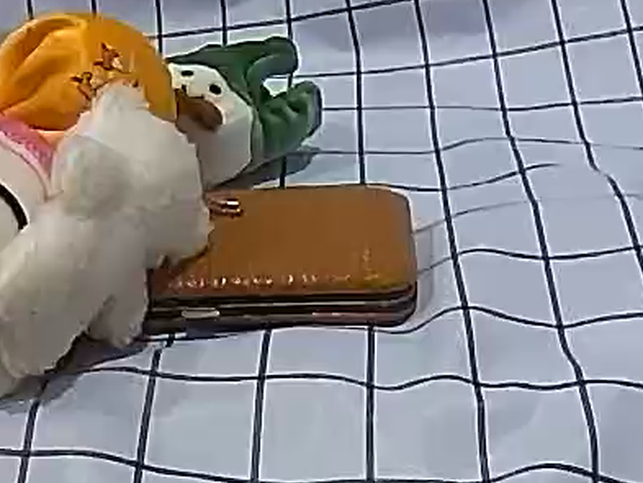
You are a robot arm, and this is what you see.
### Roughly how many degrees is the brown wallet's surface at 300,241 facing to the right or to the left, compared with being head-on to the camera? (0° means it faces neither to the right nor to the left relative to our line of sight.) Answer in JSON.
{"direction": "left", "degrees": 1}

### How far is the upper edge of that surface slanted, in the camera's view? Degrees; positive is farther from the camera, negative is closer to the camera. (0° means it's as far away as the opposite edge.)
59

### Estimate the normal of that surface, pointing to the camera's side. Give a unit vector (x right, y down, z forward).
(0.00, -0.85, -0.52)

